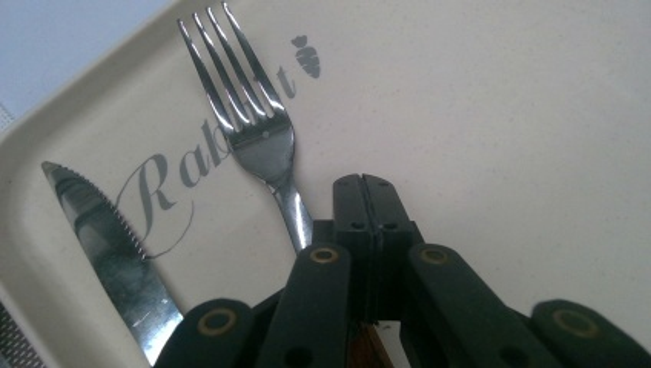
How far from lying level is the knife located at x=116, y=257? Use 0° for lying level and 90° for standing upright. 1 degree
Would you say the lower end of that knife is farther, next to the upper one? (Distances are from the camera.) no
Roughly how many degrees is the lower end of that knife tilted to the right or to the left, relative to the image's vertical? right by 30 degrees
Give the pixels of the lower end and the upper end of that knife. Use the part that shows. x=171, y=352 and x=58, y=157
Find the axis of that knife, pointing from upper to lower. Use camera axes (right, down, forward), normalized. [0.62, 0.75, -0.23]
